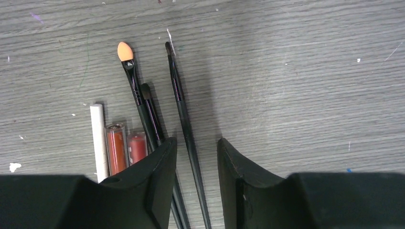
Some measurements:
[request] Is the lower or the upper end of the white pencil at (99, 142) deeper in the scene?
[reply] Lower
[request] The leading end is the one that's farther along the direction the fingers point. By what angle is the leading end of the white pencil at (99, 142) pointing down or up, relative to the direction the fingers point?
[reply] Up by 58 degrees
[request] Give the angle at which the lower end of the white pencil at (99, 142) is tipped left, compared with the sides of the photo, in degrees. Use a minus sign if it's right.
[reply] -6
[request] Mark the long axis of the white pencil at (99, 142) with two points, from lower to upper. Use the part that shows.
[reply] (103, 181) and (95, 103)
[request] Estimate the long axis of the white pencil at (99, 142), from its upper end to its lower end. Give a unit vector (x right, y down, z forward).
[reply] (-0.07, 0.95, 0.30)
